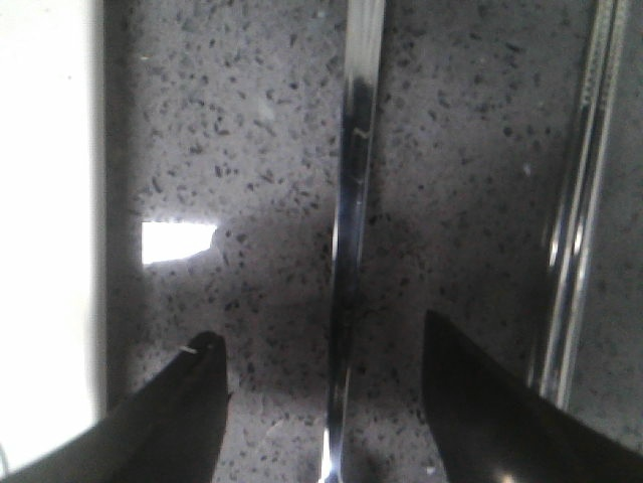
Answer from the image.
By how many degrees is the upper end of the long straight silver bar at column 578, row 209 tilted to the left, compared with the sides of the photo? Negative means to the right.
-8
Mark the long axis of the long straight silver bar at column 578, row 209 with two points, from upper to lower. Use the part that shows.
column 607, row 0 and column 551, row 405
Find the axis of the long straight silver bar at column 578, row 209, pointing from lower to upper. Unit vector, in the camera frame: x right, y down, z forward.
x=0.04, y=-0.98, z=-0.21
